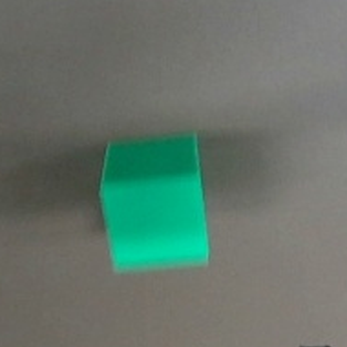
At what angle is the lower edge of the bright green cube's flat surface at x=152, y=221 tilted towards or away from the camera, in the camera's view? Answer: Away from the camera by 24°.
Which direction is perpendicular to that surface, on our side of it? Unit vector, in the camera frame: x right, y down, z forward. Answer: (-0.02, 0.34, -0.94)
